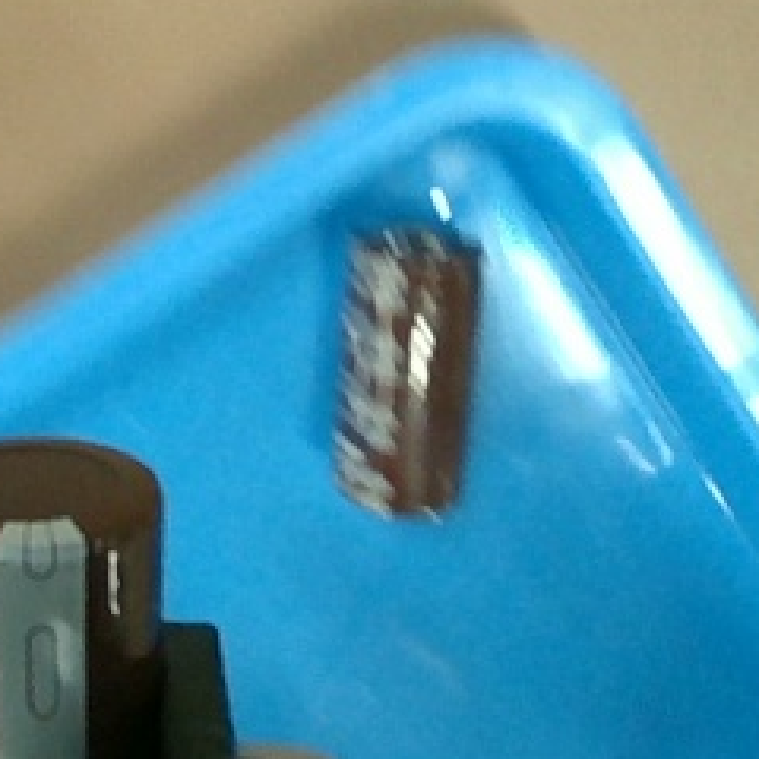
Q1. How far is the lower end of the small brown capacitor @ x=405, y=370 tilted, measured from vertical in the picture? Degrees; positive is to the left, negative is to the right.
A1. 4

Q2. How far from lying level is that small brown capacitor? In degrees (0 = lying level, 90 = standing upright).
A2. 1°

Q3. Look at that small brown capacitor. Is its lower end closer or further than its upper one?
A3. further

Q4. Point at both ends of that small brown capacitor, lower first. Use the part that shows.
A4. x=394, y=514 and x=416, y=228

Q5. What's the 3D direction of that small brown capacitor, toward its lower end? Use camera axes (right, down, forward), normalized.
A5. (-0.07, 0.93, 0.35)

